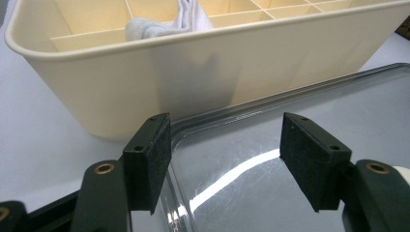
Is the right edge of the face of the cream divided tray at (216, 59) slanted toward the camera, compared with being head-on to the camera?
No.
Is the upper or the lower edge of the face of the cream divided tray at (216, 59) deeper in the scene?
Lower.
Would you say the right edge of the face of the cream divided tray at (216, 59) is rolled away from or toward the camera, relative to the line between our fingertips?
Away.
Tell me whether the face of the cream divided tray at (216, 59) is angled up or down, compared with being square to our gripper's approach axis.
Down.
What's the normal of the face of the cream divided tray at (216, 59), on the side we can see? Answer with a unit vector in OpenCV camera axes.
[0.37, 0.77, -0.52]
